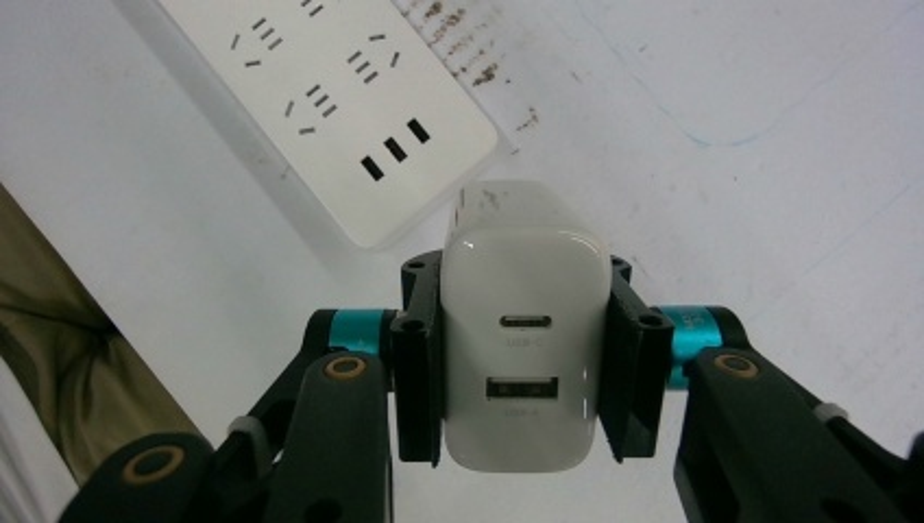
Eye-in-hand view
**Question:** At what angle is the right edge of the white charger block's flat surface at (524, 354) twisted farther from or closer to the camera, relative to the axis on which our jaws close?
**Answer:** 0°

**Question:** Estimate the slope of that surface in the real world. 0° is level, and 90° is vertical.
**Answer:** 18°

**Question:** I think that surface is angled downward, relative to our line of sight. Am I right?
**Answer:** yes

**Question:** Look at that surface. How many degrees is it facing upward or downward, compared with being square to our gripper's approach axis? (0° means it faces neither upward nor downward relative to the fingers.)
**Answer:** 1° up

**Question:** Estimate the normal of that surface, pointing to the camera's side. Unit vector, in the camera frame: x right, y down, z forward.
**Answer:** x=0.01, y=0.30, z=-0.95

